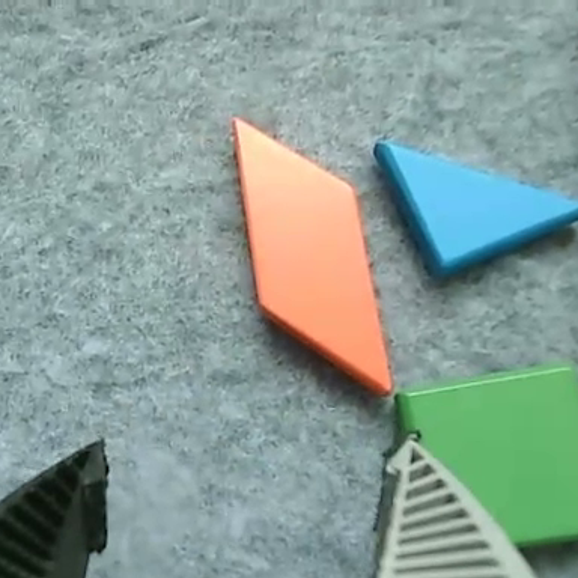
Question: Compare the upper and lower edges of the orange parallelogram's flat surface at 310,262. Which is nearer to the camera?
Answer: Lower

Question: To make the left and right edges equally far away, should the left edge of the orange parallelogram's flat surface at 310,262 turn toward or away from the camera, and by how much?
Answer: Turn it away from the camera by 3 deg

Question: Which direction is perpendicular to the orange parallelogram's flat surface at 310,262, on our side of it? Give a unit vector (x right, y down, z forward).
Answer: x=0.03, y=-0.30, z=-0.95

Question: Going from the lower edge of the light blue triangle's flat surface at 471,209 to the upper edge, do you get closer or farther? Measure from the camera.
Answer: Farther

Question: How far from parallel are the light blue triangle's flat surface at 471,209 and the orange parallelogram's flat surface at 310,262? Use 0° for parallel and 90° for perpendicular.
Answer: 1 deg

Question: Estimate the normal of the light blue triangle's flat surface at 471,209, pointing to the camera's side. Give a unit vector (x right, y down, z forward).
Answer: x=0.02, y=-0.29, z=-0.96

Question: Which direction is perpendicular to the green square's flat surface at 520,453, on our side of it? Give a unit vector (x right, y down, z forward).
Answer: x=0.02, y=-0.31, z=-0.95

